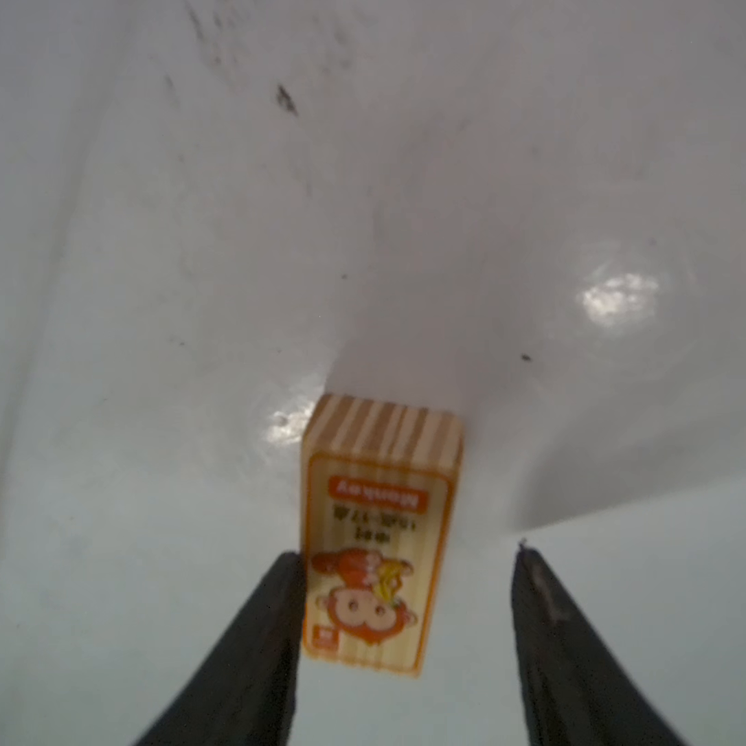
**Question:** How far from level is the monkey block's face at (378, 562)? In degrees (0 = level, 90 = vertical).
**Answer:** 2°

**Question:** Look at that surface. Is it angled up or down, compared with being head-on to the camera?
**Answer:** down

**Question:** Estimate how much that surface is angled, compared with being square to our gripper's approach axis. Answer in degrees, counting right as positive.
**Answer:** -5

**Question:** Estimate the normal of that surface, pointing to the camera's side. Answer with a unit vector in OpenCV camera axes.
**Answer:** x=-0.14, y=0.50, z=-0.85

